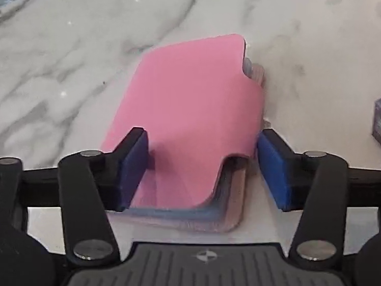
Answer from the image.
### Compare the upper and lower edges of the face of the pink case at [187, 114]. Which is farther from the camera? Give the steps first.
Normal (right, down, forward): (-0.36, -0.56, -0.74)
Result: the upper edge

